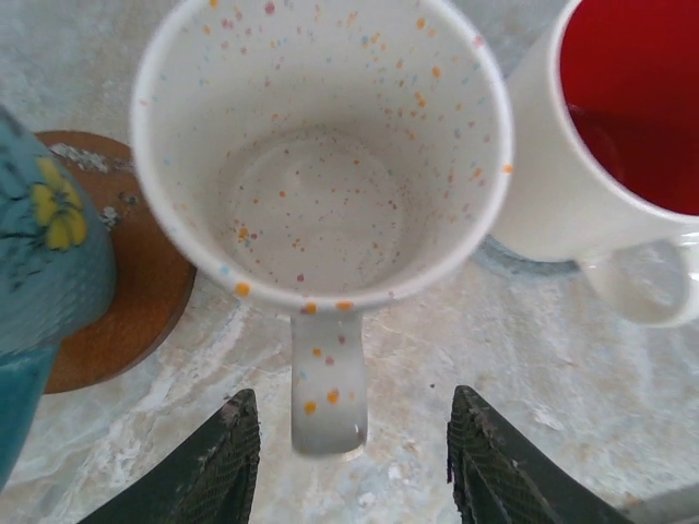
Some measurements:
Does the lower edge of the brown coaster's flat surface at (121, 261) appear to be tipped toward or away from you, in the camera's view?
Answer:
Toward.
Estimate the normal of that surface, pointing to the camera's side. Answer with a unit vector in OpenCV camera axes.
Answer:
x=0.10, y=-0.16, z=-0.98
